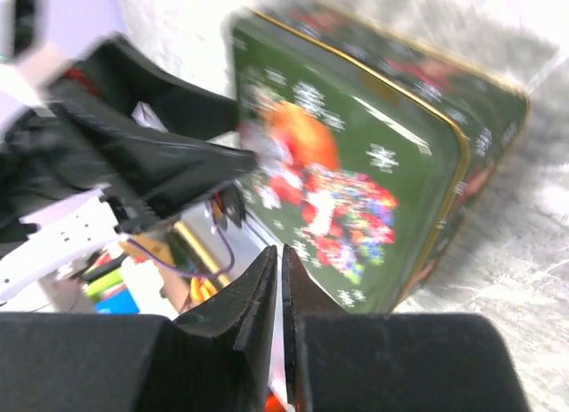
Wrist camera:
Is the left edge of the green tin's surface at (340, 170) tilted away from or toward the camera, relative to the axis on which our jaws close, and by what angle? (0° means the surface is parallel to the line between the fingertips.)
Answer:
Away from the camera by 53 degrees.
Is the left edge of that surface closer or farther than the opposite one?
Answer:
Farther.
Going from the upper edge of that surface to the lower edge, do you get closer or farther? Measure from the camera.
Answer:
Farther.
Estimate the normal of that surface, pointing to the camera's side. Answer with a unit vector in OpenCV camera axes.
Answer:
(-0.81, 0.42, -0.41)
